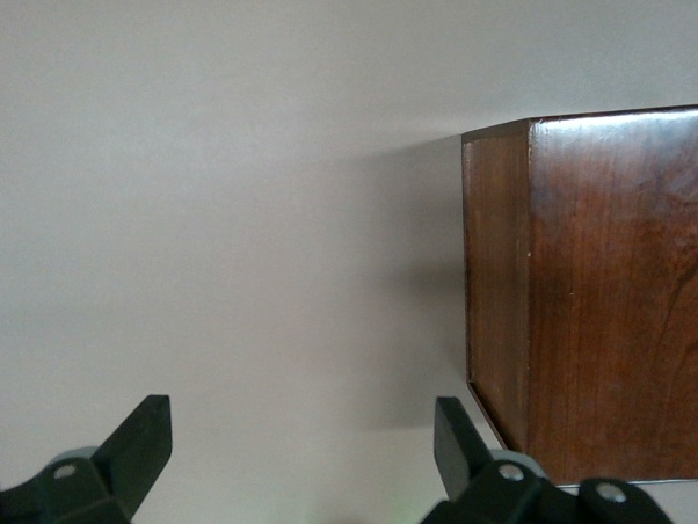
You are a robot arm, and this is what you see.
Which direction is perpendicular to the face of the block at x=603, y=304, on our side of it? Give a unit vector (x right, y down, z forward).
x=0.01, y=0.21, z=-0.98
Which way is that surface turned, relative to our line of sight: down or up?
down
